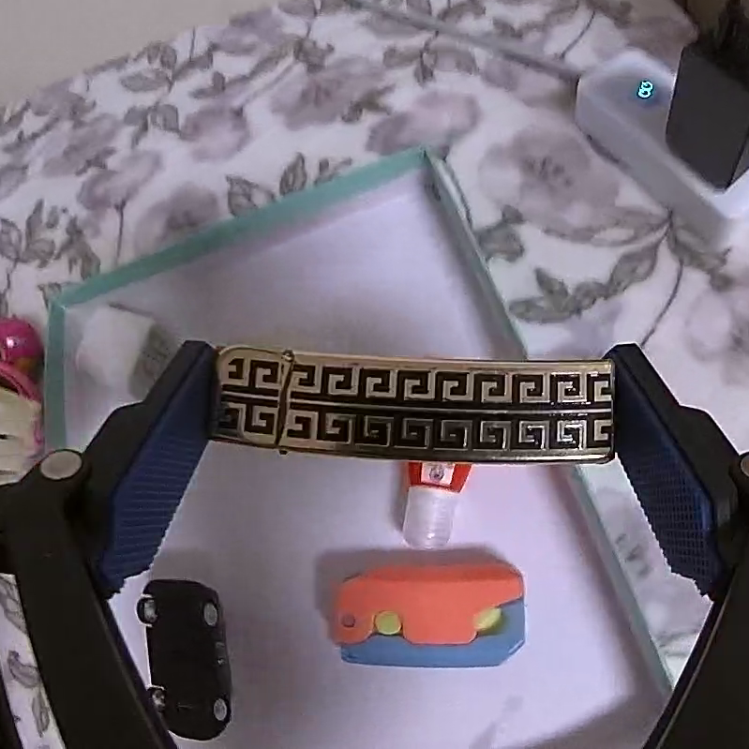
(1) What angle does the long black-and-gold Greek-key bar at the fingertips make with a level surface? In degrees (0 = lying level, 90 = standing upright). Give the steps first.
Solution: Ends: right (x=613, y=409); left (x=213, y=396)
Axis, left to right (right, down, forward): [0.99, 0.04, -0.13]
Up: [-0.25, -0.32, -0.91]
Result: 8°.
